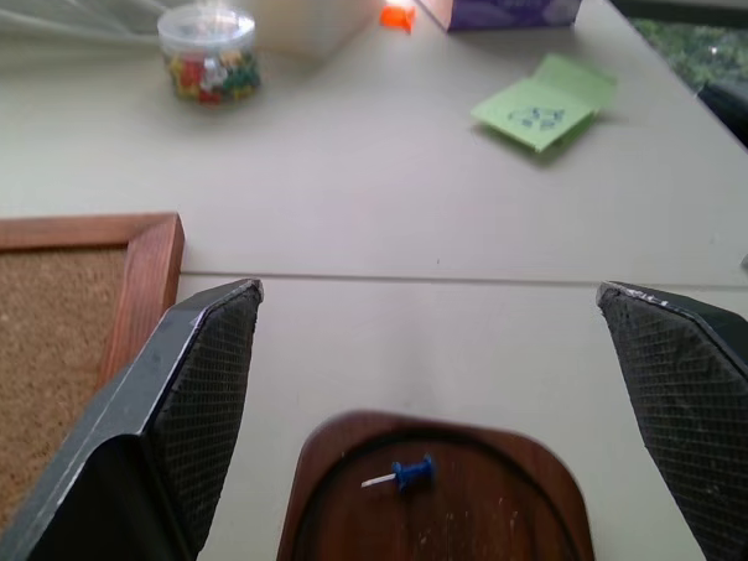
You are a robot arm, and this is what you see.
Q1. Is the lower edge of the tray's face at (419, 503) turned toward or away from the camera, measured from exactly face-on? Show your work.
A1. Normal (right, down, forward): (0.05, -0.64, -0.77)
Result: Toward.

